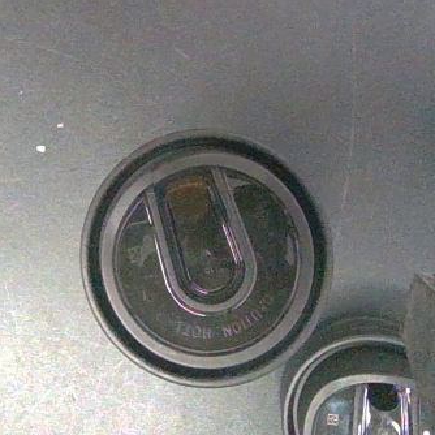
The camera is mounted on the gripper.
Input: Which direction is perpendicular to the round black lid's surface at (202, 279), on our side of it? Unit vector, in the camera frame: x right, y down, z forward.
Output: (0.02, -0.01, -1.00)
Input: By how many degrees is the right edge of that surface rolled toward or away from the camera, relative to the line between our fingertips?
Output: 4 degrees toward
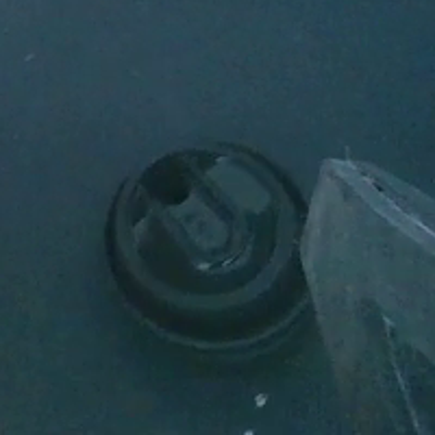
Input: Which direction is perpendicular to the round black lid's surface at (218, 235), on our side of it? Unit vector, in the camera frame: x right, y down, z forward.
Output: (-0.06, -0.43, -0.90)
